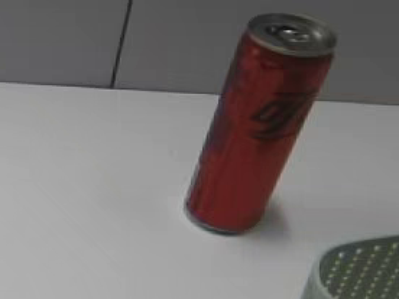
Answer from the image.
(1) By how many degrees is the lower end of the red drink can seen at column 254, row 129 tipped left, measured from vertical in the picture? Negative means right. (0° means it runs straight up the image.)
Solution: 24
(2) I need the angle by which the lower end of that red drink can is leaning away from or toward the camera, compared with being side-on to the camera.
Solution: Away by 32 degrees.
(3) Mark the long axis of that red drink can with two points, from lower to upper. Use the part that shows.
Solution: column 210, row 230 and column 303, row 16
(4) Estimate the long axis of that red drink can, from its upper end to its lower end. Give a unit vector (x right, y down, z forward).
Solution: [-0.25, 0.79, 0.56]
